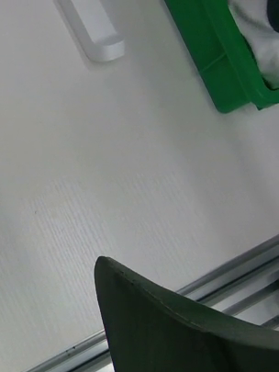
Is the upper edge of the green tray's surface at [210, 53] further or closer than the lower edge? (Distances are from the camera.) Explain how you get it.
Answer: Normal (right, down, forward): [-0.85, 0.38, -0.36]
Result: Closer
